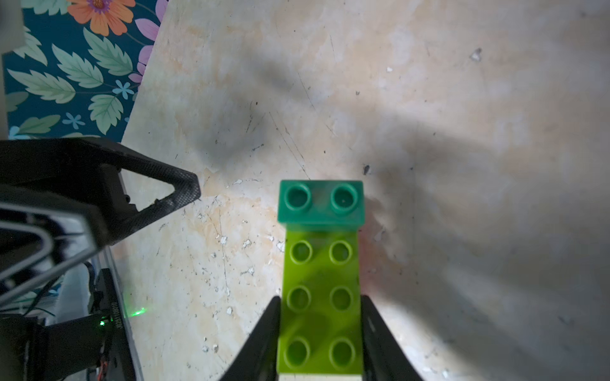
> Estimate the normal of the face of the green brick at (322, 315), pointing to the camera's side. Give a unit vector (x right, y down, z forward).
[-0.13, -0.35, -0.93]
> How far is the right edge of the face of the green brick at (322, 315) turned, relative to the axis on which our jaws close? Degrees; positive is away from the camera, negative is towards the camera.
-5
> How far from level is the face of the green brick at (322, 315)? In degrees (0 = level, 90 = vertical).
30 degrees
